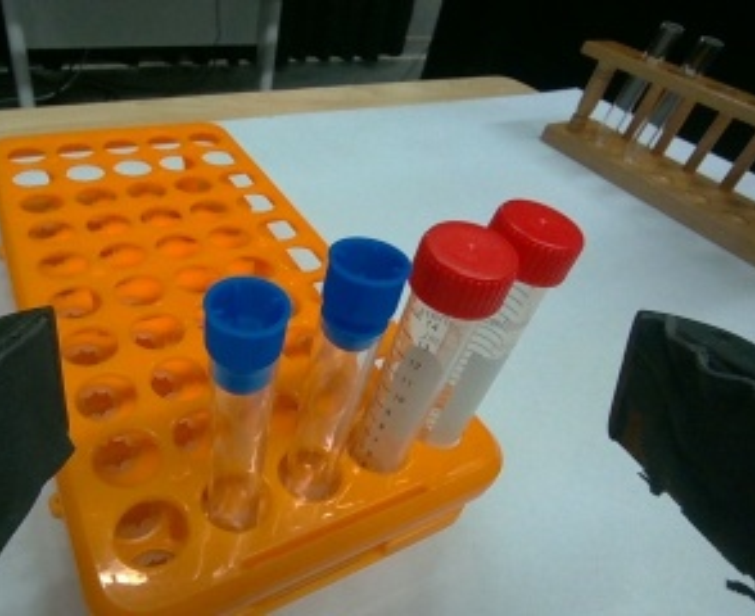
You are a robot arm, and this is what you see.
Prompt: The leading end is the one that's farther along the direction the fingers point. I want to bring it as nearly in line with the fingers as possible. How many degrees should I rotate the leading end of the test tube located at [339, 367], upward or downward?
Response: turn it 65° up

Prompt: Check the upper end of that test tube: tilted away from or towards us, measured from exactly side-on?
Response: towards

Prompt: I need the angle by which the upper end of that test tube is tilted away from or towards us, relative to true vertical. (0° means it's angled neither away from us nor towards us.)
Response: 2° towards

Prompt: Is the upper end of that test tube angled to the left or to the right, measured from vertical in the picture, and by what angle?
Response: 16° right

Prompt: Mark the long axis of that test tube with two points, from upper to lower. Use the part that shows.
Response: [376, 239] and [301, 498]

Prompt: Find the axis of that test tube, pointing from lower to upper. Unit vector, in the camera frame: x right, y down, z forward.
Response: [0.23, -0.72, -0.65]

